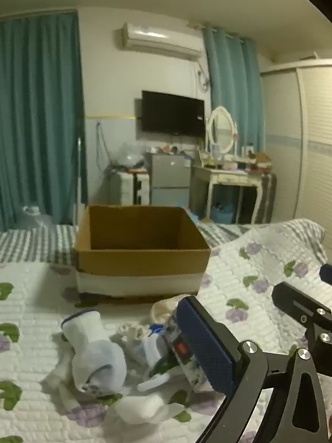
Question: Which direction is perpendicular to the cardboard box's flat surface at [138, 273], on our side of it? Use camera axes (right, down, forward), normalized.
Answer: (0.24, 0.41, -0.88)

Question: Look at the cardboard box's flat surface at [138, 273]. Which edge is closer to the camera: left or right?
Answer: The left edge

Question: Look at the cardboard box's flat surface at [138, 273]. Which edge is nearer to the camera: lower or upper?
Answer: The upper edge

